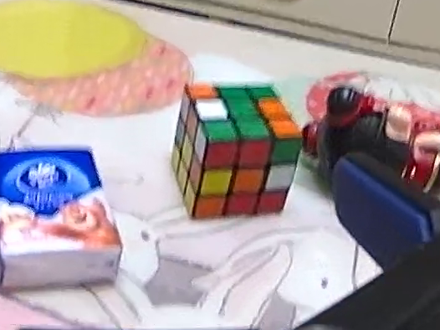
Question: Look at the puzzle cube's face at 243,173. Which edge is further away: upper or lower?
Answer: lower

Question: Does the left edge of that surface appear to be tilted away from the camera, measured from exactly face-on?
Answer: no

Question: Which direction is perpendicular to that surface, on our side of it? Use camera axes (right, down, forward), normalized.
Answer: x=0.23, y=0.59, z=-0.78

